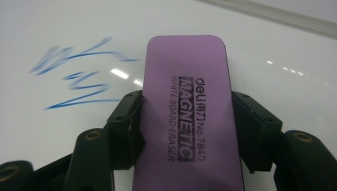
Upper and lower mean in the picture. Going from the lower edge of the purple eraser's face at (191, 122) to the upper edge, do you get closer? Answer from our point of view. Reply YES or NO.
NO

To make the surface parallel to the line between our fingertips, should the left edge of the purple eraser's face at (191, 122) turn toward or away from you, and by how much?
Turn it toward me by 3°.

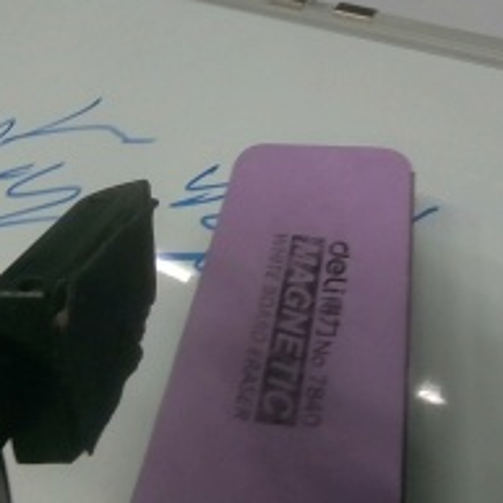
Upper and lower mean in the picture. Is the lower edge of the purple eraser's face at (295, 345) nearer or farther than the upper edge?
Nearer.

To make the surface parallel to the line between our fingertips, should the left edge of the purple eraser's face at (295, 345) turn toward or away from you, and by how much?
Turn it toward me by 6°.

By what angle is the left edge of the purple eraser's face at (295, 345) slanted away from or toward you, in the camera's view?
Away by 6°.

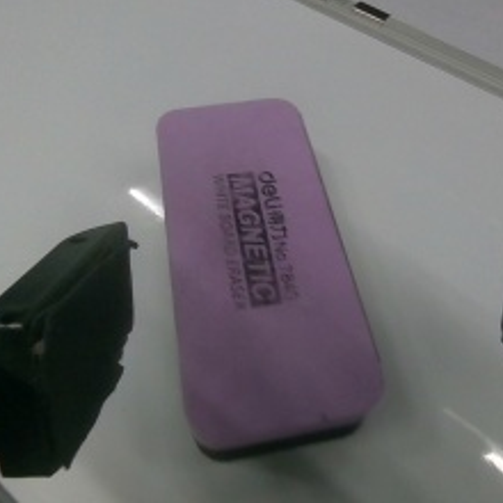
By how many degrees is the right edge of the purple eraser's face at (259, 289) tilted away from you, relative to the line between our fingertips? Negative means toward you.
1

